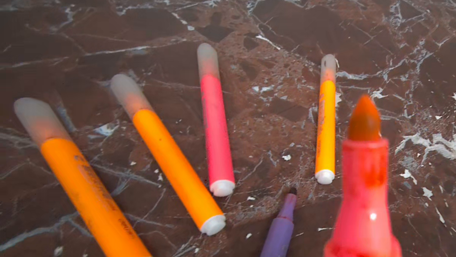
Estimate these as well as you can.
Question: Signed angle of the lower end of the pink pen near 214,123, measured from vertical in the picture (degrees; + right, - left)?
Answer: 7

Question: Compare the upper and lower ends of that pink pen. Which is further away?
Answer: the upper end

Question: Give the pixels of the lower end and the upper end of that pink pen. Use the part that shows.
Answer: 223,196 and 205,43

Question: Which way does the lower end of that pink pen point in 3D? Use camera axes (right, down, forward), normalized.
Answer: x=0.08, y=0.78, z=-0.62

